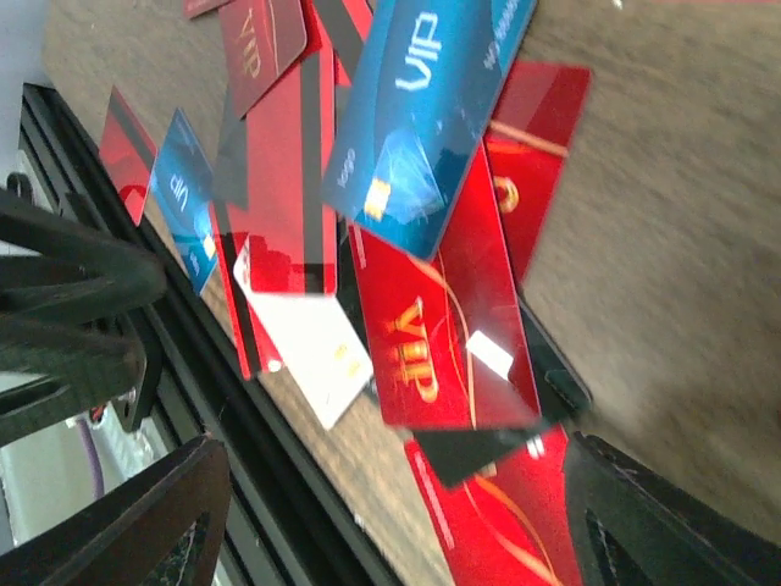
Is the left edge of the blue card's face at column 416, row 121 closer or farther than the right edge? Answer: Farther
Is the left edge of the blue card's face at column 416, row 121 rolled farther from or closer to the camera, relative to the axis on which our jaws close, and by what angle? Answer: 41° farther
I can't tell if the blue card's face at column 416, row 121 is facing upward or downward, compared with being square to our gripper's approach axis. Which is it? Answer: Up
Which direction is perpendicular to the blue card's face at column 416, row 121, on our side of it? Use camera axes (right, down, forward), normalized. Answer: x=-0.66, y=0.04, z=-0.75
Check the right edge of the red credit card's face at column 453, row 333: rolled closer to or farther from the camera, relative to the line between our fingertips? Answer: Closer
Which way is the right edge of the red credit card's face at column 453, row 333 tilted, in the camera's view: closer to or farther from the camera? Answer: Closer
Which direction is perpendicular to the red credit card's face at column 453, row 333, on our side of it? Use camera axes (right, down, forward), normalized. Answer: x=-0.66, y=0.04, z=-0.75
